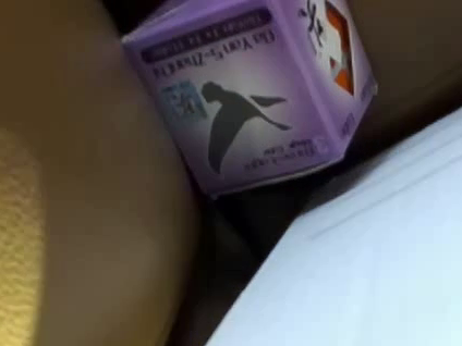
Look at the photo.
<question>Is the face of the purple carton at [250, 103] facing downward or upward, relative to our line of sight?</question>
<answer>Down.</answer>
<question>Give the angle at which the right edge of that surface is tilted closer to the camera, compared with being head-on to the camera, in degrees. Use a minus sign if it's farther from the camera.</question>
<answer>19</answer>
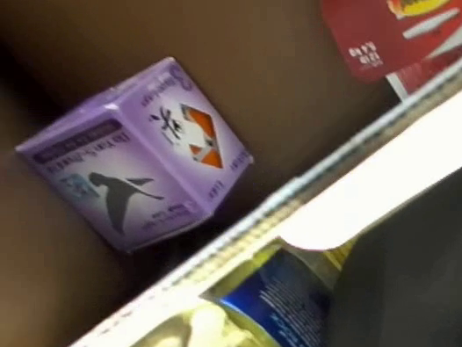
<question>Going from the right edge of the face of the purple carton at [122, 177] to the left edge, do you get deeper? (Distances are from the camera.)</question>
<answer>Yep.</answer>
